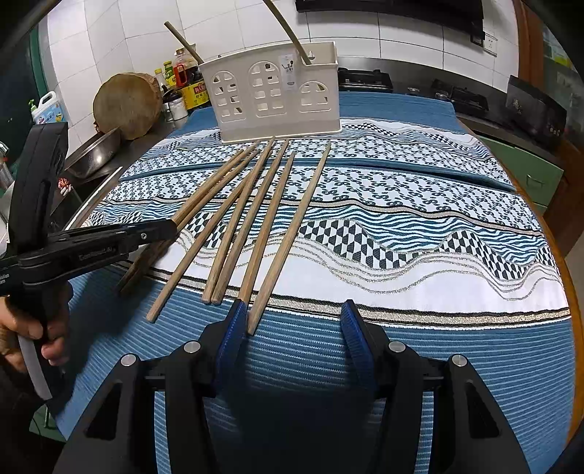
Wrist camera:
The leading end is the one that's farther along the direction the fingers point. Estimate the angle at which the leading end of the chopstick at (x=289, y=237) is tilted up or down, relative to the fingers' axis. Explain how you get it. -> Ends: upper (x=331, y=142); lower (x=247, y=333)
Axis, lower to upper (right, down, forward): (0.31, -0.73, 0.61)
Fingers: (-0.01, -0.21, 0.98)
Result: 38 deg up
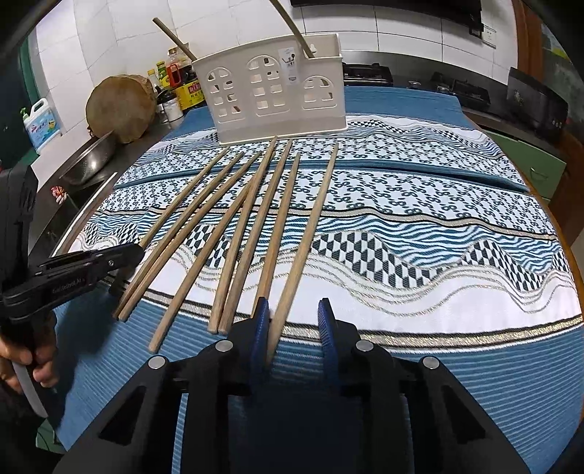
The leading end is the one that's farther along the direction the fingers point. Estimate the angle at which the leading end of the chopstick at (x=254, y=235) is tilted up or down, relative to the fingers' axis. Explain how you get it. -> Ends: upper (x=291, y=139); lower (x=222, y=333)
Axis, lower to upper (right, down, forward): (0.18, -0.78, 0.60)
Fingers: (-0.01, -0.21, 0.98)
Result: 40 deg up
